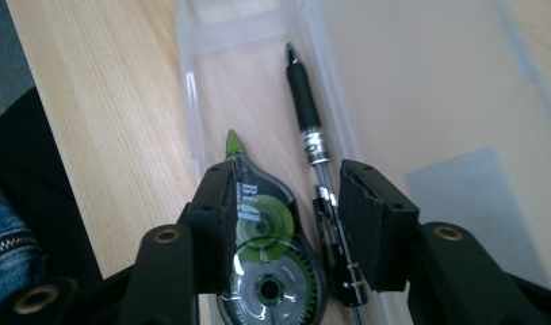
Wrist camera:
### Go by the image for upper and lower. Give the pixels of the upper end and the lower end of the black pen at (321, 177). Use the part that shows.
(291, 42) and (353, 323)

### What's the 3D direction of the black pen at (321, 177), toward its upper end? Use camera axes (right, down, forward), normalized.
x=-0.18, y=-0.96, z=0.23

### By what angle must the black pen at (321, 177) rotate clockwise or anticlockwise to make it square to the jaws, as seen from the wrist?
Turn it clockwise by 11 degrees

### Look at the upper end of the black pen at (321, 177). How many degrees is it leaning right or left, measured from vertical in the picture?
Left by 12 degrees

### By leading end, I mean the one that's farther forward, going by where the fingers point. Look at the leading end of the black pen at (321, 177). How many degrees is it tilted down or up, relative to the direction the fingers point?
Up by 59 degrees

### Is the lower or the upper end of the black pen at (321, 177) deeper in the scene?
Upper

